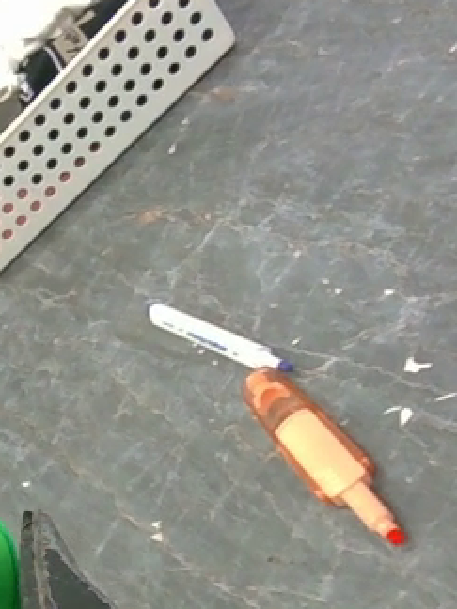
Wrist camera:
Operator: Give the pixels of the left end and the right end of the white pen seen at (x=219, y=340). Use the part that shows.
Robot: (x=148, y=311) and (x=292, y=371)
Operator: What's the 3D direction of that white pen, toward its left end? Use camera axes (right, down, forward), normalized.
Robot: (-0.68, -0.26, 0.68)
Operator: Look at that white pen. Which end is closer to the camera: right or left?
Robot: The right end
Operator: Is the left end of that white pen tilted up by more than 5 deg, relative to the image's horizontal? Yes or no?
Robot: Yes
